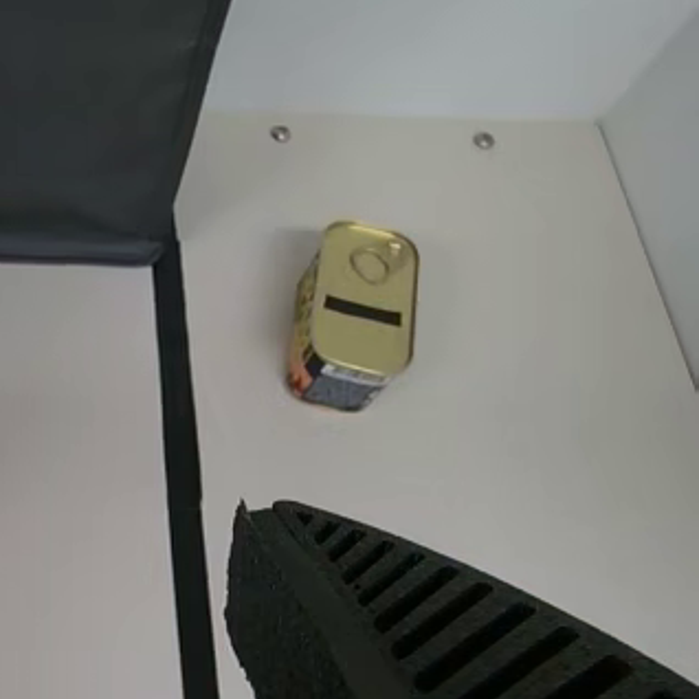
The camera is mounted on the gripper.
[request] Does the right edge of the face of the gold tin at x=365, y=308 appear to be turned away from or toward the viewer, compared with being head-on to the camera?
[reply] away
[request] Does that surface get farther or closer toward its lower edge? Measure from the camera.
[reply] closer
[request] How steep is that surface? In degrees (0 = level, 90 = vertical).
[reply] 3°
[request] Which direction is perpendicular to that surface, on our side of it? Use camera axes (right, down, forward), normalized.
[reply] (0.35, -0.49, -0.80)
